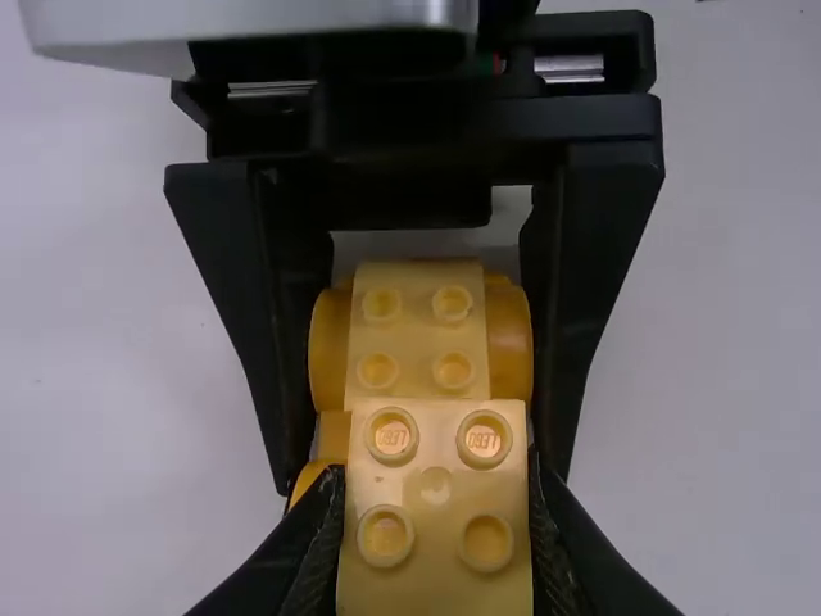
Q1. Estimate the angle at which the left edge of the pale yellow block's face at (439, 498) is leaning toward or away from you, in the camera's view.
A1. Away from me by 3 deg

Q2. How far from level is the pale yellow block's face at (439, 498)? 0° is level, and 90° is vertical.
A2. 7 deg

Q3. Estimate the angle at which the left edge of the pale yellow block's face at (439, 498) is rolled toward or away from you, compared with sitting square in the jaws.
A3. Away from me by 5 deg

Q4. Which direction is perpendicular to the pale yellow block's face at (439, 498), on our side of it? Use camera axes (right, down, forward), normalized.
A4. [-0.11, -0.39, -0.91]

